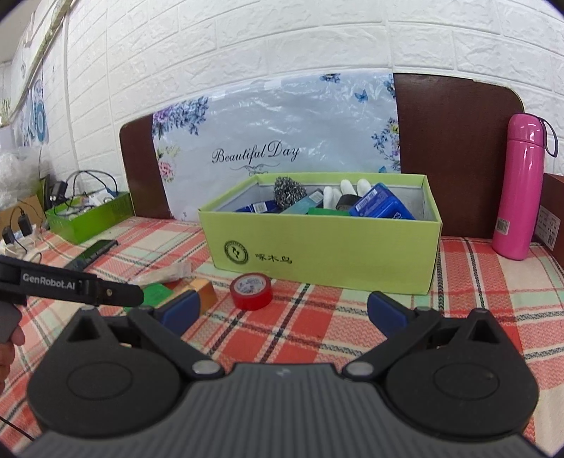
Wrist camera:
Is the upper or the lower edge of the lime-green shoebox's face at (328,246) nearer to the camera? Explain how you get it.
Normal (right, down, forward): [-0.39, 0.48, -0.79]
Result: Upper.
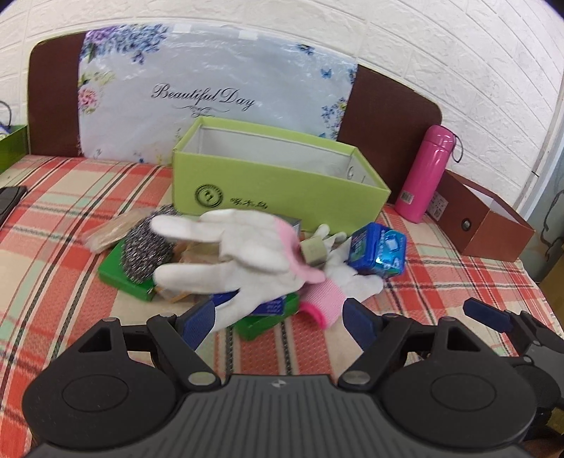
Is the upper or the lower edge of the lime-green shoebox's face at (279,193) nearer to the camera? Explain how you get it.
Normal (right, down, forward): [0.07, 0.64, -0.76]
Result: Upper.
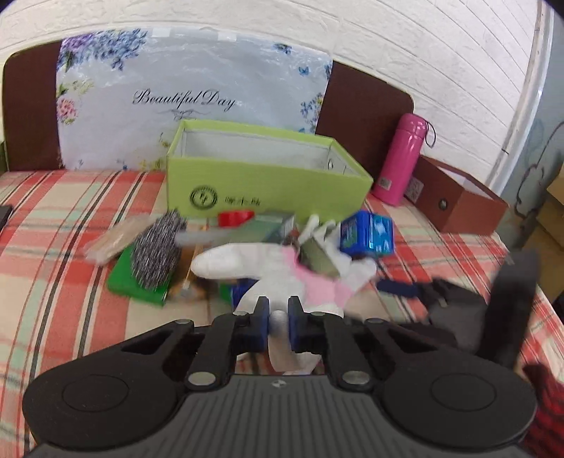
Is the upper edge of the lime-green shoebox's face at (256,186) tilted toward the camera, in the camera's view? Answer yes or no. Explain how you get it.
Normal (right, down, forward): [0.21, 0.65, -0.73]
Result: Yes.
